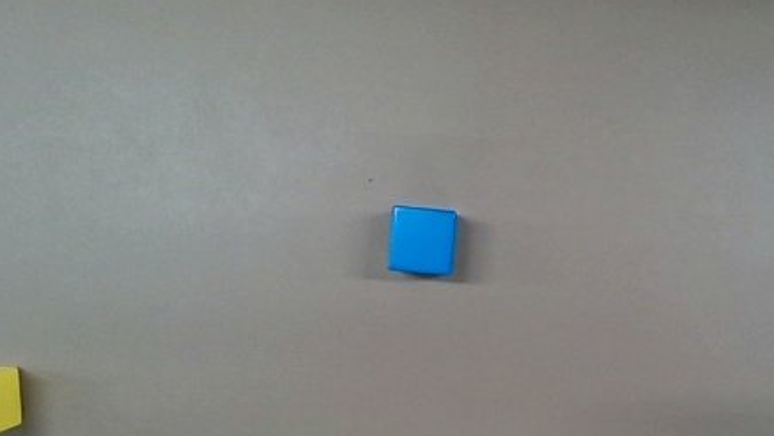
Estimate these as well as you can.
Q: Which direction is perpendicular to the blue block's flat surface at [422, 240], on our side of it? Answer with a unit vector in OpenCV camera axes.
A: x=-0.12, y=-0.06, z=-0.99
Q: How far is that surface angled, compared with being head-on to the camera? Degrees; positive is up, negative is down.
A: 1
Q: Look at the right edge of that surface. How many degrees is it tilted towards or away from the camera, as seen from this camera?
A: 4° towards
